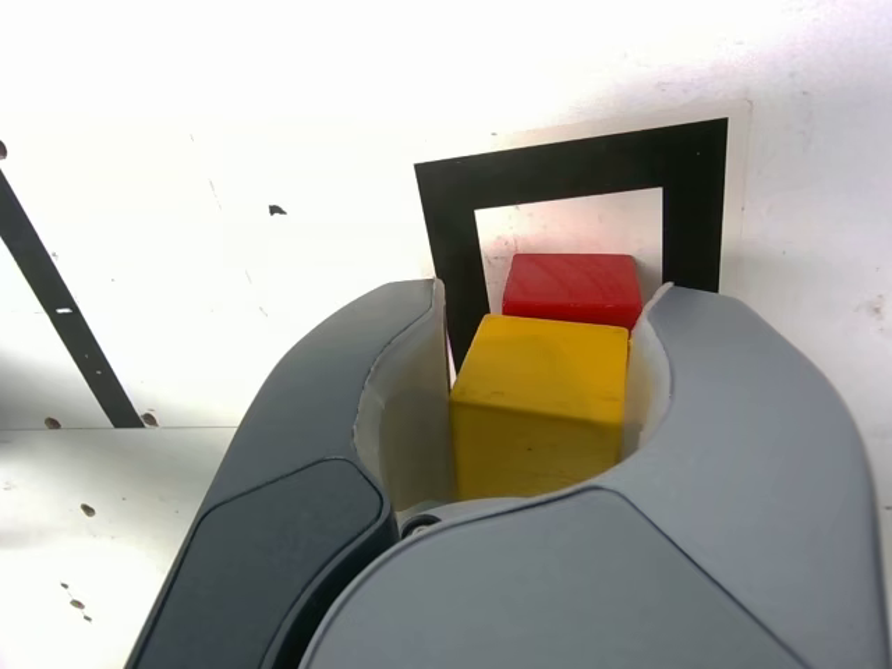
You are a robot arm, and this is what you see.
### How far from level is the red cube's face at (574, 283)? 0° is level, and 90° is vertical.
89°

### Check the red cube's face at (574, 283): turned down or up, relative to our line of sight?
Up

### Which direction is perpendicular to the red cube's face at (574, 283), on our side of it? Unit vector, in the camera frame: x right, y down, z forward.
(-0.07, -0.86, -0.50)

